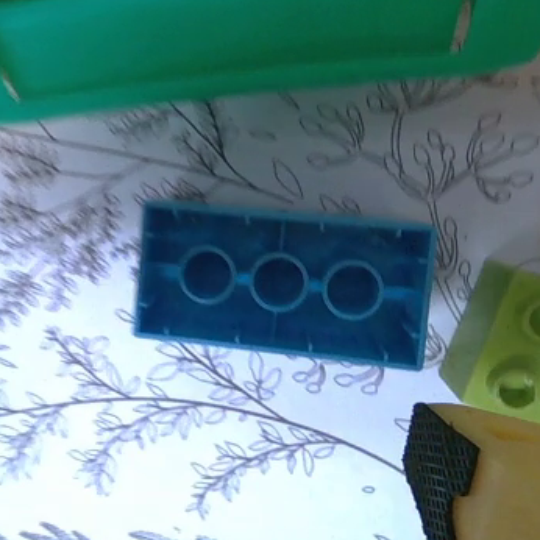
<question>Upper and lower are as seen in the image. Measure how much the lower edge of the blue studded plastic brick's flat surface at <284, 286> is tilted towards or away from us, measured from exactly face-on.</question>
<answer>6° away</answer>
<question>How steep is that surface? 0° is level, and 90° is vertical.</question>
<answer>4°</answer>
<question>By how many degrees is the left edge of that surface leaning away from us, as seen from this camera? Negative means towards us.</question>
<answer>-1</answer>
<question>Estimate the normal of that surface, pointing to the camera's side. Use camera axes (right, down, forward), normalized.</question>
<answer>[-0.01, 0.07, -1.00]</answer>
